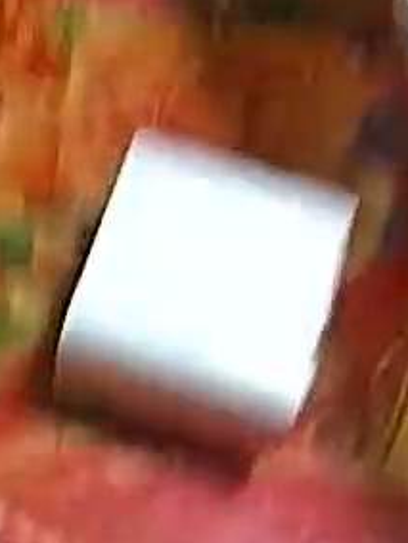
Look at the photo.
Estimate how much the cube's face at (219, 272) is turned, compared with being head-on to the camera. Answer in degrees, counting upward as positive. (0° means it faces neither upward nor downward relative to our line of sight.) 31
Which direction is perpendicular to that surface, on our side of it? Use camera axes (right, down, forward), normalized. [0.15, -0.51, -0.84]
